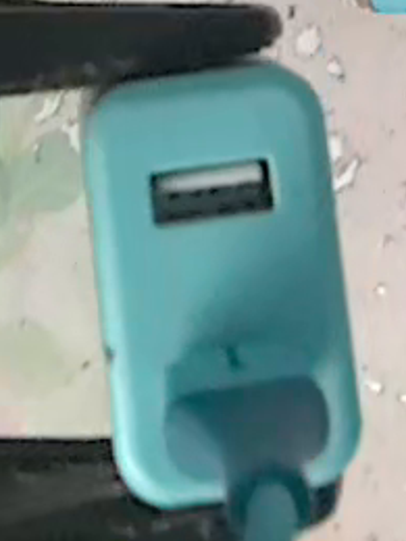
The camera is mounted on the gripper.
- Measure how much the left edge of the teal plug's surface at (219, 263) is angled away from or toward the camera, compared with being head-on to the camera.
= toward the camera by 8°
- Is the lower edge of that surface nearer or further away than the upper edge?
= further away
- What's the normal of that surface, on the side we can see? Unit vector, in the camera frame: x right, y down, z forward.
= [0.12, 0.20, -0.97]
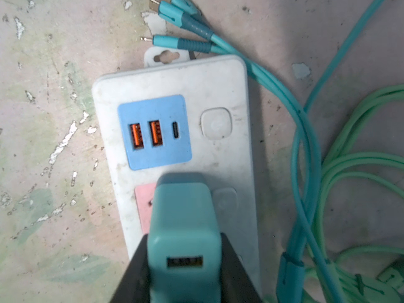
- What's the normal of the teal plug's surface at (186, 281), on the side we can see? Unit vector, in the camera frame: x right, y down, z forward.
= [0.13, 0.29, -0.95]
